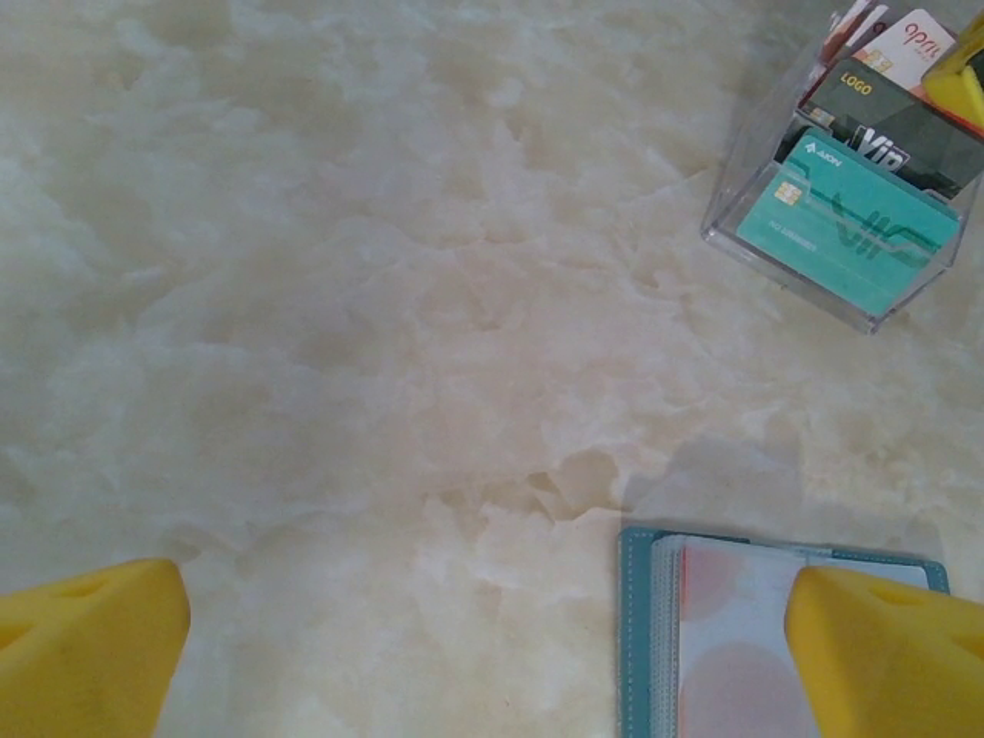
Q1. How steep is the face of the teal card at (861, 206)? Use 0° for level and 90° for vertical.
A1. 51 deg

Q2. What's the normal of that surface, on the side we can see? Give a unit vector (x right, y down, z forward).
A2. x=-0.25, y=0.33, z=-0.91

